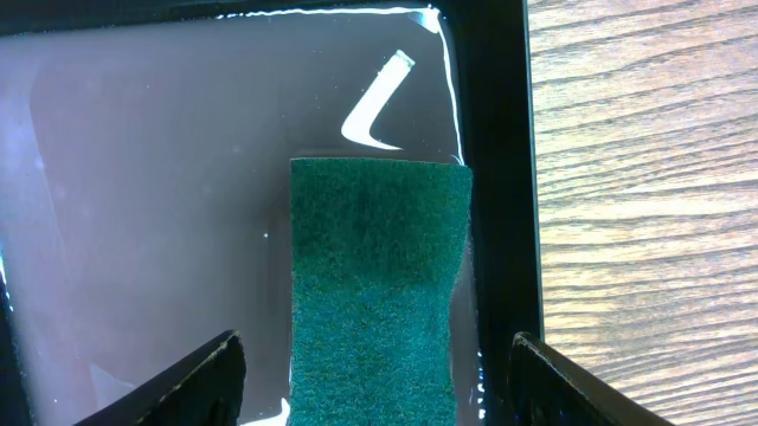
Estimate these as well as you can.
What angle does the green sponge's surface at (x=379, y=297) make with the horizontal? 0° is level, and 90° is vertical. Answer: 3°
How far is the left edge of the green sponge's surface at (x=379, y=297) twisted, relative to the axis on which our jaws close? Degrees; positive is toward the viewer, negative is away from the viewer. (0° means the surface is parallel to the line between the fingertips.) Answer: 3
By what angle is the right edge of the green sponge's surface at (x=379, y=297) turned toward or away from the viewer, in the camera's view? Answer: 3° away
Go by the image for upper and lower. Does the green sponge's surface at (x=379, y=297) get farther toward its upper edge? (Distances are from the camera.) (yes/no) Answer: no
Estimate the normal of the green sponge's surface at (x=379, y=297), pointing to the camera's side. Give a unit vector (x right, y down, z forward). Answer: [0.06, 0.10, -0.99]
